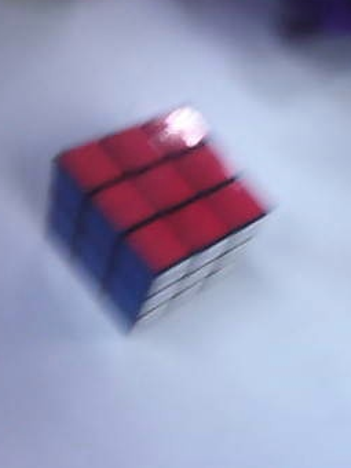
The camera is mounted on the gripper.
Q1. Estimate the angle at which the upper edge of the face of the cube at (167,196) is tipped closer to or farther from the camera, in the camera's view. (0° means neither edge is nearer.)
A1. Farther by 34 deg.

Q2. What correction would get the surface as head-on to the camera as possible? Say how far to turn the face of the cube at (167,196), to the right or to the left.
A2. Turn it left by 14 deg.

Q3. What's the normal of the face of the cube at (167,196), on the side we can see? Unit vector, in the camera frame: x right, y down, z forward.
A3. (0.21, -0.50, -0.84)

